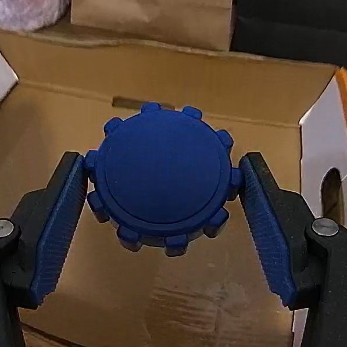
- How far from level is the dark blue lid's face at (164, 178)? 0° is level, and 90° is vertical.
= 17 degrees
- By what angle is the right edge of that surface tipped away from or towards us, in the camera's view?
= away by 1 degree
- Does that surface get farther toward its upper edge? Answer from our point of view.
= yes
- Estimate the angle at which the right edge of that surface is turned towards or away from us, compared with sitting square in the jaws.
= away by 1 degree
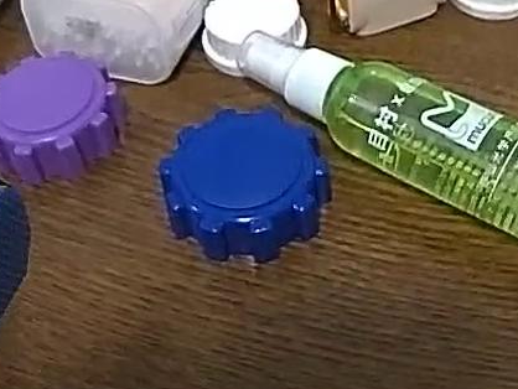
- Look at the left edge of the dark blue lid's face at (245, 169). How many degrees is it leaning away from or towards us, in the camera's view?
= away by 8 degrees
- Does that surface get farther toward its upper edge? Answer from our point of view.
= yes
